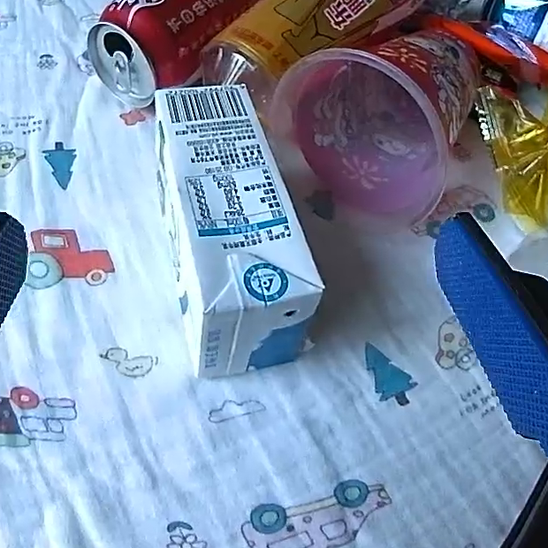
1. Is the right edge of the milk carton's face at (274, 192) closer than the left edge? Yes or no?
no
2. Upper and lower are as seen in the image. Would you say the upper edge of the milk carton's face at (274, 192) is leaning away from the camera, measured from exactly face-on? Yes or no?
yes
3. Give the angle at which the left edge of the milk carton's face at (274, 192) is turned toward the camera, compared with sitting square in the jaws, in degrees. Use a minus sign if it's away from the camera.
4
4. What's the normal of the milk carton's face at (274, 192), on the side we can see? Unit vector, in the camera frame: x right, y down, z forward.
(0.14, -0.49, -0.86)
